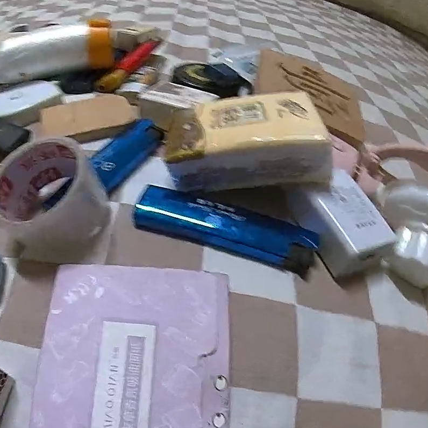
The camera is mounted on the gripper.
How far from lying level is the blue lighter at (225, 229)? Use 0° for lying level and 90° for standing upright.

0 deg.

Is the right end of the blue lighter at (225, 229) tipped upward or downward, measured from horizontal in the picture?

Down.

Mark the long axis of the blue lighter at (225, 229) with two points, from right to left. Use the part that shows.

(315, 260) and (134, 204)

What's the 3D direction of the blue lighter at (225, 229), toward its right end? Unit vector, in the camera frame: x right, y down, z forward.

x=0.96, y=0.28, z=-0.03

